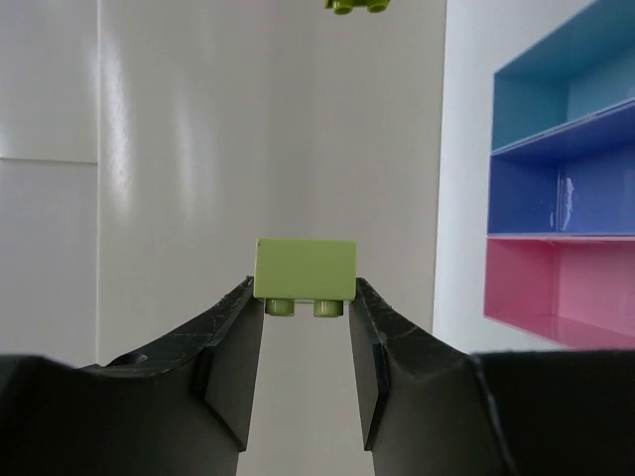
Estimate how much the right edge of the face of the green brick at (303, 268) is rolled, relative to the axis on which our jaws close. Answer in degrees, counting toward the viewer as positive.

-4

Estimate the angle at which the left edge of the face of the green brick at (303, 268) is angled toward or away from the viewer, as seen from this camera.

Toward by 1 degree

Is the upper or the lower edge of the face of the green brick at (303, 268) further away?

Upper

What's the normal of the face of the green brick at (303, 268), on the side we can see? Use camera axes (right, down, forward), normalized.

x=0.05, y=-0.30, z=-0.95

